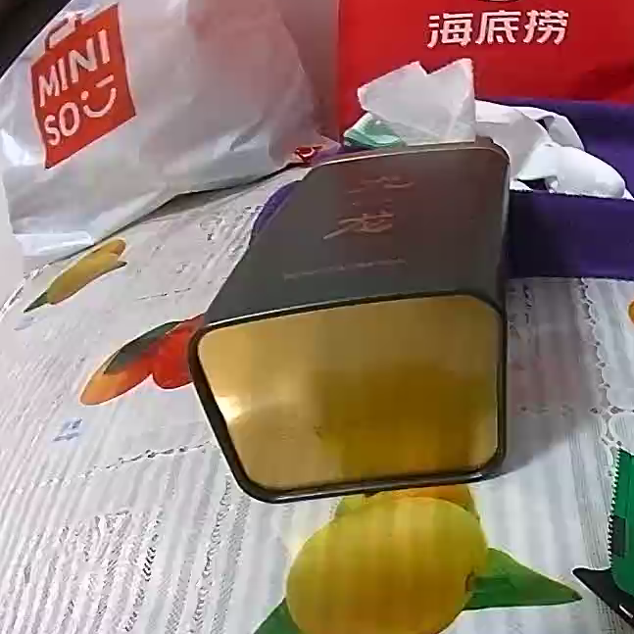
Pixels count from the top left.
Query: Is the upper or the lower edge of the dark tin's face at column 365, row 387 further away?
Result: Lower.
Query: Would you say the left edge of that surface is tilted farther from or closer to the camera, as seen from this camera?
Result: Farther.
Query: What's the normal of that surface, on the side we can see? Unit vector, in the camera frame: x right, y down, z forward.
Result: x=-0.19, y=0.54, z=-0.82
